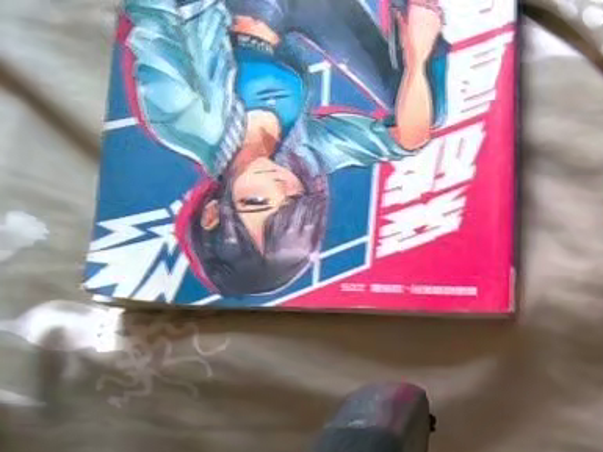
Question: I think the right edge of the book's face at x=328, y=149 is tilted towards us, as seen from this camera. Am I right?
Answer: yes

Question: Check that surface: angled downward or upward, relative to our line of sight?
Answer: up

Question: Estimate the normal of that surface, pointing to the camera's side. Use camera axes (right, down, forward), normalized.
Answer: [-0.27, -0.34, -0.90]

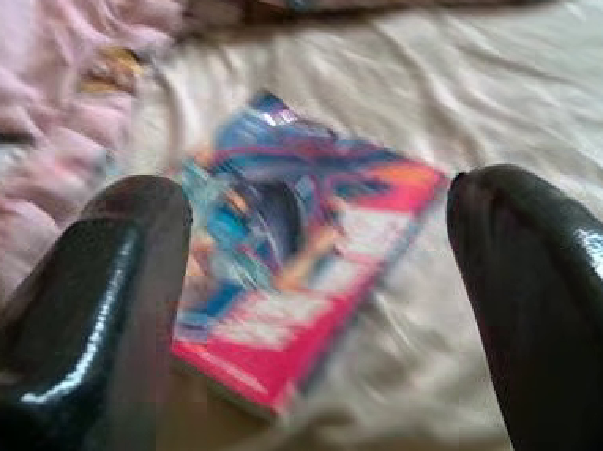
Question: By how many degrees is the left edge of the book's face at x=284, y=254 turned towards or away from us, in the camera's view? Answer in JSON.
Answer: {"direction": "towards", "degrees": 5}

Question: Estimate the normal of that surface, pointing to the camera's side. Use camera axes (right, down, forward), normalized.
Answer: [0.08, -0.72, -0.69]

